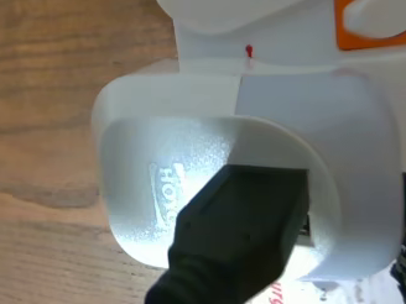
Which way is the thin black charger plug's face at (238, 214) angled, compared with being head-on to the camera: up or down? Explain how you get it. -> Normal (right, down, forward): x=-0.06, y=-0.92, z=-0.38
Result: up
